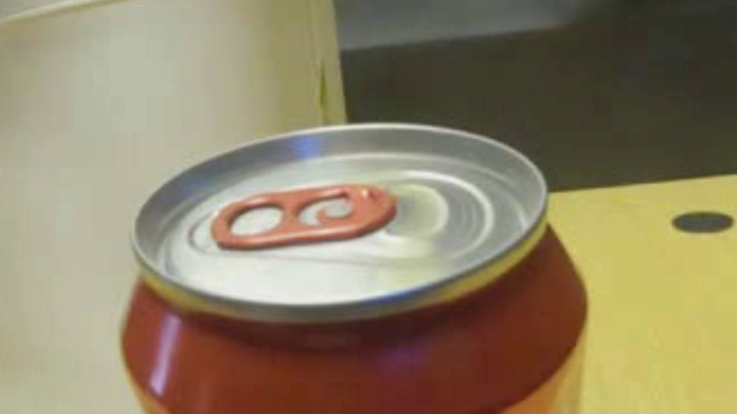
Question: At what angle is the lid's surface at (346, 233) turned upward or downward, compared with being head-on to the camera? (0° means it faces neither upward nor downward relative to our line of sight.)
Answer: upward by 56 degrees

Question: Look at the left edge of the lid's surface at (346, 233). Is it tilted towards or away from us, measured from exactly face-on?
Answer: away from us

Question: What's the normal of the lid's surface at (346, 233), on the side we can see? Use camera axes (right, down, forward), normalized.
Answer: (-0.12, -0.85, -0.52)

